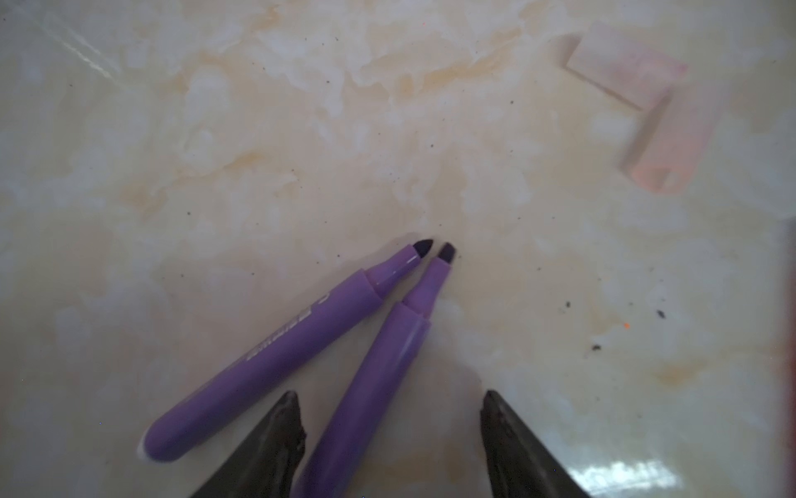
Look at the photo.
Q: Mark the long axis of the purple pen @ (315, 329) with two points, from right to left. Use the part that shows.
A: (432, 240) and (141, 460)
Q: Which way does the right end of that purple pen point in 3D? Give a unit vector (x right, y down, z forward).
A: [0.81, -0.58, 0.08]
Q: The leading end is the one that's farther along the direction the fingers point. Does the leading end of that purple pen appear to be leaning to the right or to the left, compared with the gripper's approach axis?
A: right
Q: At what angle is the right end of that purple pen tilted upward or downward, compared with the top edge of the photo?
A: up by 37°
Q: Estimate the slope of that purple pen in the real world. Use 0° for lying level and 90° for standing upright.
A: 2°
